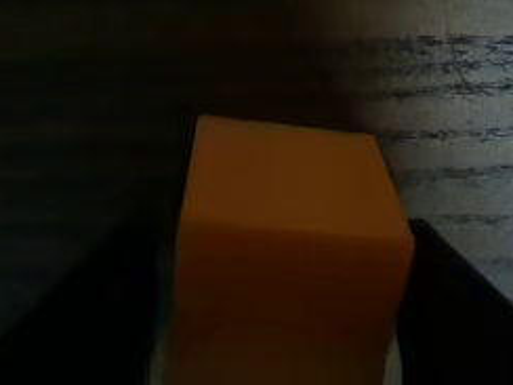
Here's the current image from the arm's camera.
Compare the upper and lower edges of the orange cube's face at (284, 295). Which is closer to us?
the upper edge
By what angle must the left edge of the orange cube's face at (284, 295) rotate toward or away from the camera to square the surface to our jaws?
turn it away from the camera by 4 deg
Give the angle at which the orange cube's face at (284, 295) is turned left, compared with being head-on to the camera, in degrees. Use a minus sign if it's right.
-4
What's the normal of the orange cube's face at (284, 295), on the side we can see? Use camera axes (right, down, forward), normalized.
(0.02, 0.45, -0.89)
